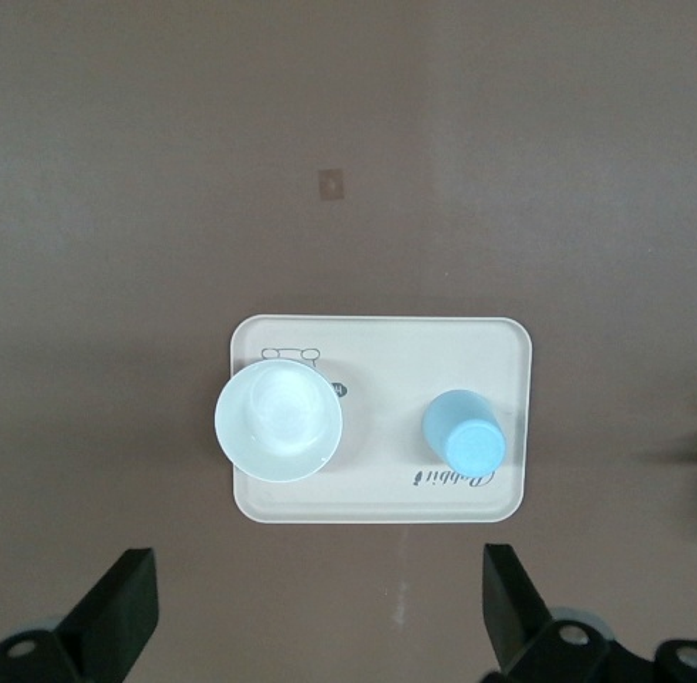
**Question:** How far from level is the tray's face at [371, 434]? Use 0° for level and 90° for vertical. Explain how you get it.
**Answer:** Normal (right, down, forward): (0.01, 0.13, -0.99)
Up: (0.01, 0.13, -0.99)
Result: 0°.

